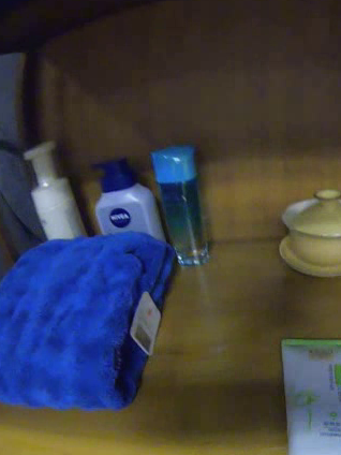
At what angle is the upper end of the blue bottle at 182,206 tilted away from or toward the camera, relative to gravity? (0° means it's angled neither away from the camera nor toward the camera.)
Away by 2°.
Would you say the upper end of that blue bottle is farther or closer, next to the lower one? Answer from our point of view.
Closer.
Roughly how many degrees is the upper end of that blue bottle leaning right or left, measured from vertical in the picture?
Left by 9°.
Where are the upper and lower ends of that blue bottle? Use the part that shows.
174,146 and 193,266
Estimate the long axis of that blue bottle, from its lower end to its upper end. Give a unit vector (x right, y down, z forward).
x=-0.19, y=-0.89, z=-0.42
